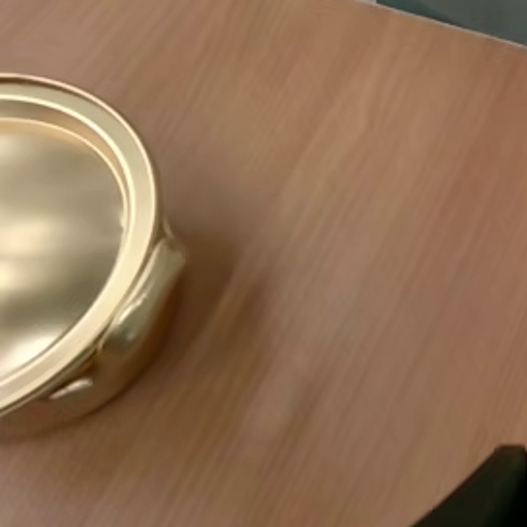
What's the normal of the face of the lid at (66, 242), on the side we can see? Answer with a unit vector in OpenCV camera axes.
x=-0.29, y=-0.49, z=-0.82
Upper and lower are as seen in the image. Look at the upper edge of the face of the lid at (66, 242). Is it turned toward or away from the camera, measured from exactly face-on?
Away from the camera
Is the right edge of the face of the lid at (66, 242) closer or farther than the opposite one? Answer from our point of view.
Closer
